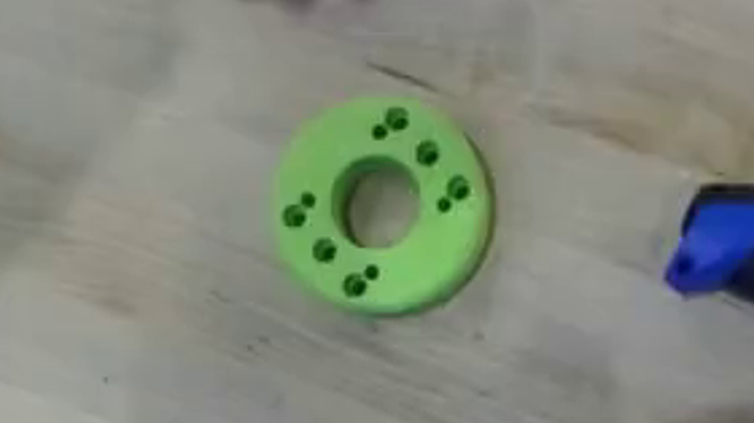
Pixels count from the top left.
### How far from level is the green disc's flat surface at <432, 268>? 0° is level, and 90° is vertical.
0°

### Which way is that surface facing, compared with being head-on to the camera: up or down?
up

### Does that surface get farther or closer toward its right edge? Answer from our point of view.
closer

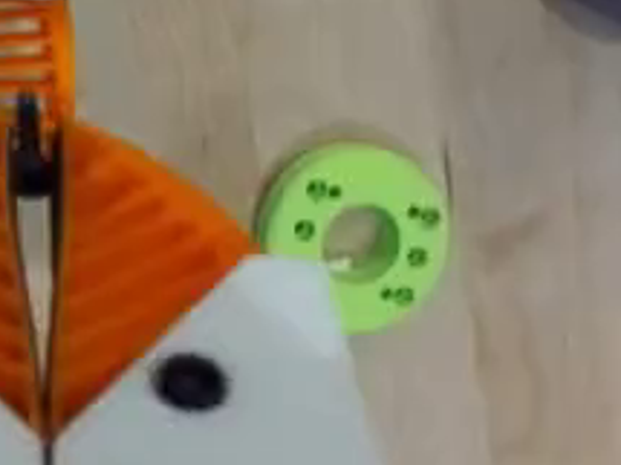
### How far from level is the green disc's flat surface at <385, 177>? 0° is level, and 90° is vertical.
1°

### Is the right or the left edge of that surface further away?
the right edge

